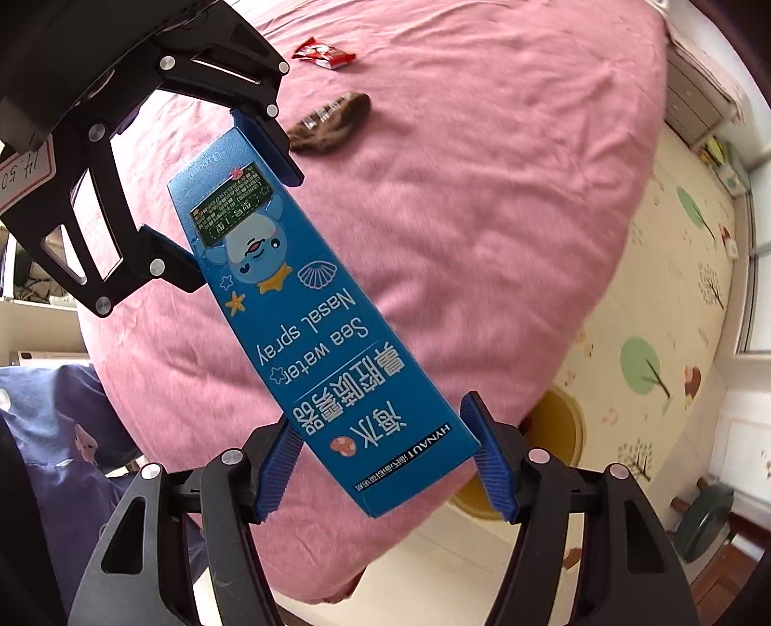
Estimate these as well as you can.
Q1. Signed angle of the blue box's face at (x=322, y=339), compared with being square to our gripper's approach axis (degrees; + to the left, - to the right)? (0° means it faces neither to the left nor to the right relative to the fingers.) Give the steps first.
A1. Normal (right, down, forward): (-0.04, -0.16, -0.99)
Fingers: (-0.01, -0.22, 0.98)
Result: 3

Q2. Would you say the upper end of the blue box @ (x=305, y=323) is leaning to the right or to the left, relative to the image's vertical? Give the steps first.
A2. Ends: upper (x=200, y=147); lower (x=431, y=488)
Result: To the left.

